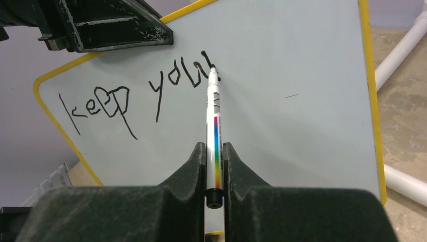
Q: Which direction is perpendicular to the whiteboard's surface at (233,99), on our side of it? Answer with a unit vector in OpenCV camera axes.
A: (-0.21, 0.43, -0.88)
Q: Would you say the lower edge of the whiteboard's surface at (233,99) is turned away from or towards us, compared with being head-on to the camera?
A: away from us
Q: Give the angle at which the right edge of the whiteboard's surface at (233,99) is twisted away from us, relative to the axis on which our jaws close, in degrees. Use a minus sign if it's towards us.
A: -12
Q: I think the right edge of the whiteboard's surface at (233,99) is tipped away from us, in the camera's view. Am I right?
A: no
